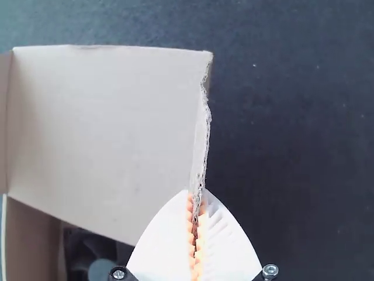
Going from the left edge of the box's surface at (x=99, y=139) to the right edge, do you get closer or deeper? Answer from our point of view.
closer
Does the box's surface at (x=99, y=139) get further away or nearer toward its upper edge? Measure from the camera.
nearer
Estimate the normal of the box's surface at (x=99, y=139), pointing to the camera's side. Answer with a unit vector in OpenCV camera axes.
[-0.31, 0.14, -0.94]
